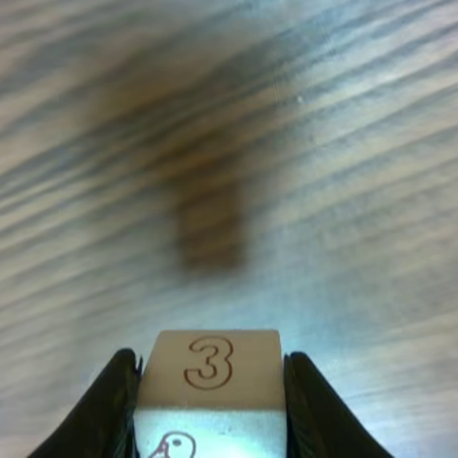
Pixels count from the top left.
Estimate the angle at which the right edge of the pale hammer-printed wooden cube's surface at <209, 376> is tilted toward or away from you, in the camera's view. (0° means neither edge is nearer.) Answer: 3° away.
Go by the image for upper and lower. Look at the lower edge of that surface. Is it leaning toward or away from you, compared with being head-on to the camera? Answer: Toward.
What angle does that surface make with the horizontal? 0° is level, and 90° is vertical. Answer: 87°.
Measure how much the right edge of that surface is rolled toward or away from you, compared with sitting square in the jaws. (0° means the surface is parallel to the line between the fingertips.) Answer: 2° away.
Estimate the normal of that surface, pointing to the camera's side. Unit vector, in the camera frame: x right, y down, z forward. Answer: x=0.05, y=-0.95, z=-0.32
